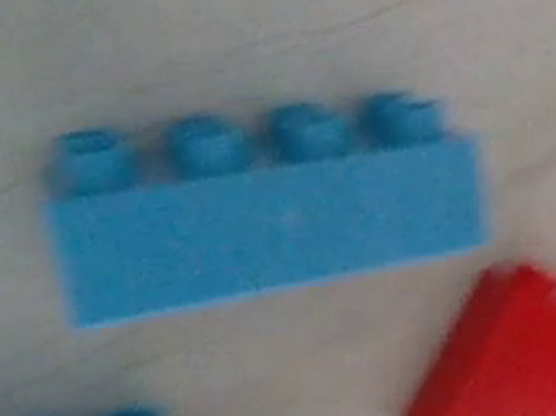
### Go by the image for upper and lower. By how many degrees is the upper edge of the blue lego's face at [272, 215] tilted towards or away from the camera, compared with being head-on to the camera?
11° towards

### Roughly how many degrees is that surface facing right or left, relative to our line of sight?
11° right

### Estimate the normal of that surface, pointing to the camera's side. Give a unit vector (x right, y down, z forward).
(0.19, 0.18, -0.97)

